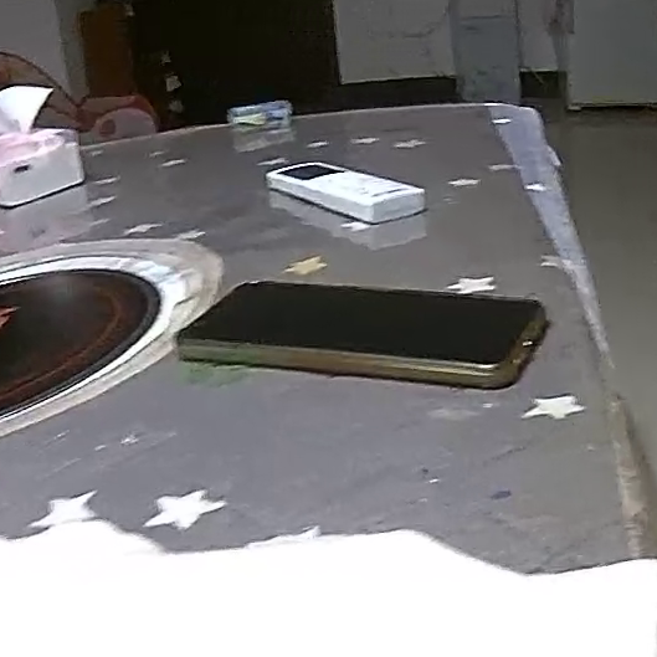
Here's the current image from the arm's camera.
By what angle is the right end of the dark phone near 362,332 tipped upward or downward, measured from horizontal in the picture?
4 deg downward
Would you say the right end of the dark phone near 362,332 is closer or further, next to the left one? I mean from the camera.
Closer
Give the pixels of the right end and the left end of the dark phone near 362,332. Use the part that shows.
546,347 and 177,321
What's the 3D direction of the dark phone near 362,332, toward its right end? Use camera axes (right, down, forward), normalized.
x=0.91, y=0.06, z=-0.41
